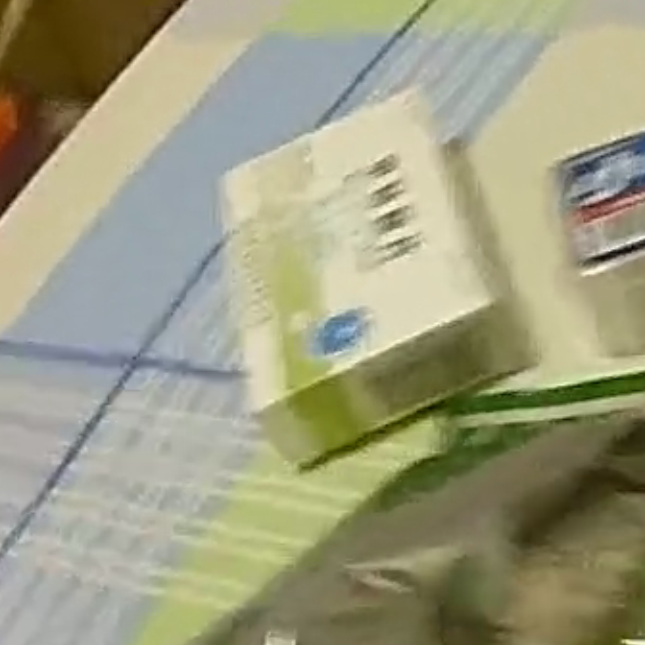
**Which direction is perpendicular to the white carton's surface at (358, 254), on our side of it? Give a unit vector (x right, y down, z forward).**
[-0.41, -0.69, -0.59]

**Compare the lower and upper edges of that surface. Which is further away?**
upper

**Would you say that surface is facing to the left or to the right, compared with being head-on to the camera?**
left

